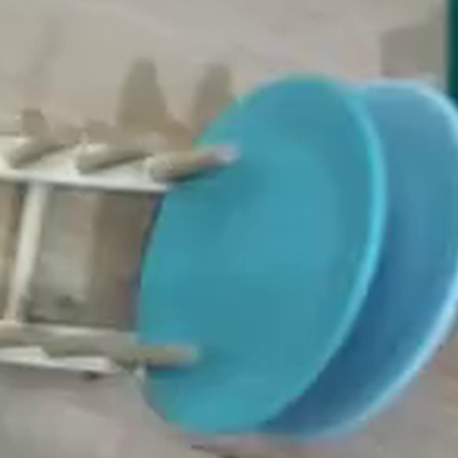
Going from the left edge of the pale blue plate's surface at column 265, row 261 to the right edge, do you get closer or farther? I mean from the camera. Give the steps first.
Normal (right, down, forward): (-0.84, -0.17, -0.51)
Result: closer

